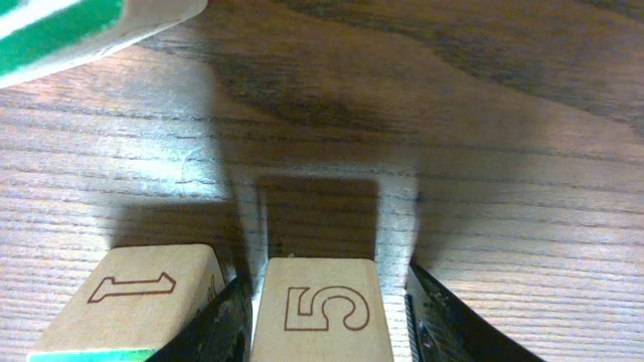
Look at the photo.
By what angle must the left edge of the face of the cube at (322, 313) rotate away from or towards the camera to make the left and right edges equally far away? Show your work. Normal (right, down, forward): x=0.01, y=-0.88, z=-0.48
Result: Turn it 1 deg away from the camera.
